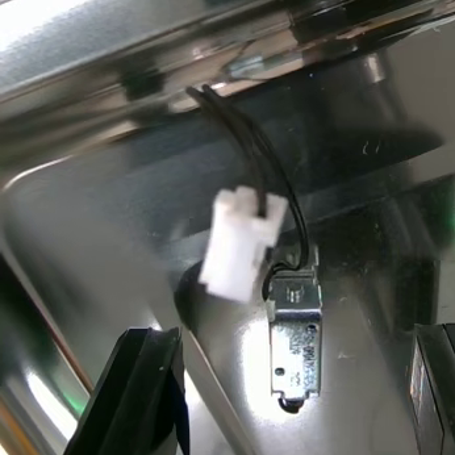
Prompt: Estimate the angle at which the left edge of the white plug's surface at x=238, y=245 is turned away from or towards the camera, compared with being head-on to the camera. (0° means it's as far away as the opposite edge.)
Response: 6 degrees away from the camera

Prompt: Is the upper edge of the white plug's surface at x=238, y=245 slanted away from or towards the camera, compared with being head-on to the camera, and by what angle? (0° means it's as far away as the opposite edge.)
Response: 32 degrees towards the camera

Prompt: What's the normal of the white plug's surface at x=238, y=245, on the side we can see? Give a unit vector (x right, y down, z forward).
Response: [-0.11, 0.51, -0.86]

